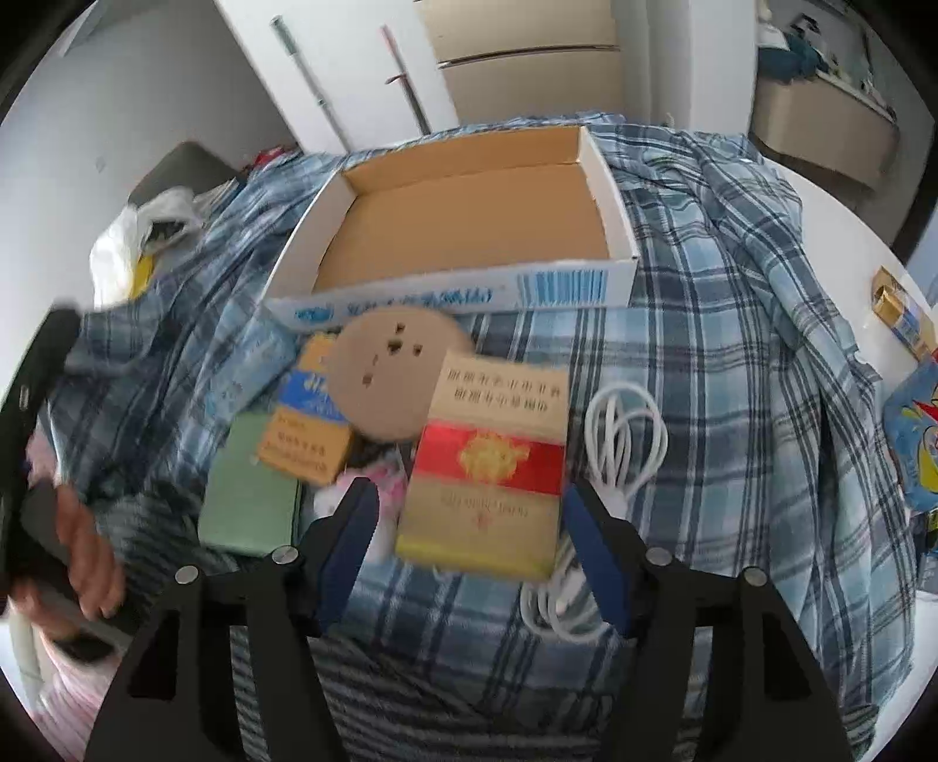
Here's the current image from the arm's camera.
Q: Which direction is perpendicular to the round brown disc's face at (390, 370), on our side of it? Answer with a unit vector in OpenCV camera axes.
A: [-0.01, -0.46, -0.89]
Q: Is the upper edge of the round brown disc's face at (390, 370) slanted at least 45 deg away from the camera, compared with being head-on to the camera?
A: No
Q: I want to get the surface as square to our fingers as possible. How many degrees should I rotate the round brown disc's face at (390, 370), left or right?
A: Turn it 2 deg right
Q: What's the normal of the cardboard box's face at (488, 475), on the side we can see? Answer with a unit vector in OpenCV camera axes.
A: [-0.01, -0.56, -0.83]
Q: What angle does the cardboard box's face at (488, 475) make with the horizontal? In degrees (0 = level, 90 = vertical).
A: 13 deg
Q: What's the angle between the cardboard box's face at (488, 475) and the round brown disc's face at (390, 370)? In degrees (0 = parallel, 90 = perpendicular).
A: 6 deg
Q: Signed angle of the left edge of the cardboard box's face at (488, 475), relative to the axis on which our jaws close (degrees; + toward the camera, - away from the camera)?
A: -1
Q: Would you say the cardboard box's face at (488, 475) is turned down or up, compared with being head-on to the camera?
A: Up
